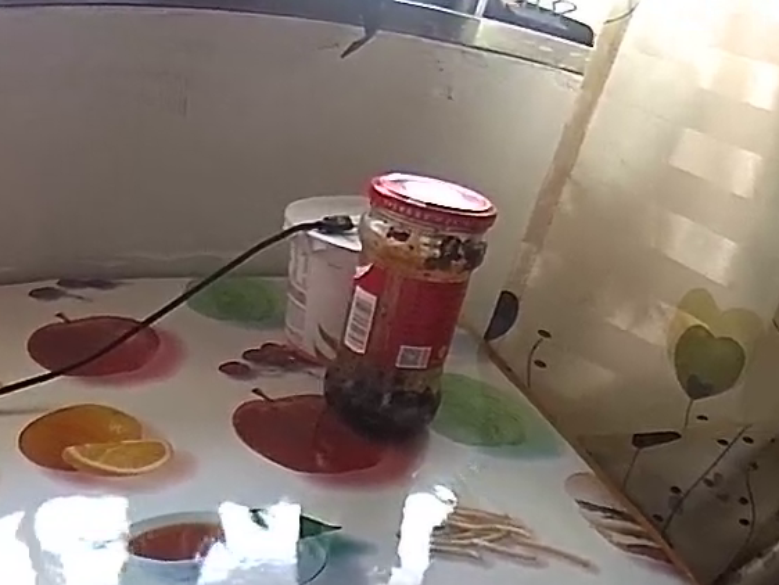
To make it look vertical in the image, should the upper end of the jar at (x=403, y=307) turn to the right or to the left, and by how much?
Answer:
Turn it left by 13°
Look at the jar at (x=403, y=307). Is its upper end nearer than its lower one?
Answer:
Yes
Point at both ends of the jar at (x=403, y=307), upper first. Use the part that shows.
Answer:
(x=434, y=178) and (x=375, y=438)
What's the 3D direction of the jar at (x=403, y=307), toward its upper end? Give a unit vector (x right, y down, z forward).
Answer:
(0.19, -0.93, -0.33)
